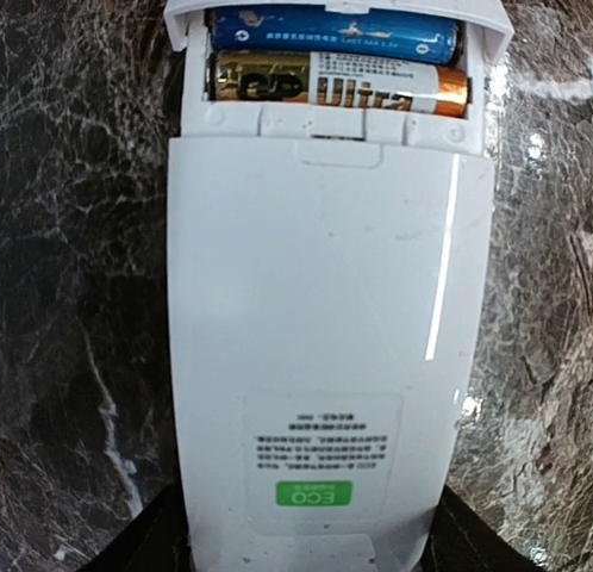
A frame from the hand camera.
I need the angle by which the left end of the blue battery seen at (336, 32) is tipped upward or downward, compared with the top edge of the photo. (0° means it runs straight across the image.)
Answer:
up by 4°
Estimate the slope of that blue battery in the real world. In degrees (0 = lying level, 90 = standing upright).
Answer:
0°
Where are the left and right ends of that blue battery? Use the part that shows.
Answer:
(212, 31) and (459, 47)
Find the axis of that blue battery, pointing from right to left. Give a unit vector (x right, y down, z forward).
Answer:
[-1.00, -0.02, -0.02]
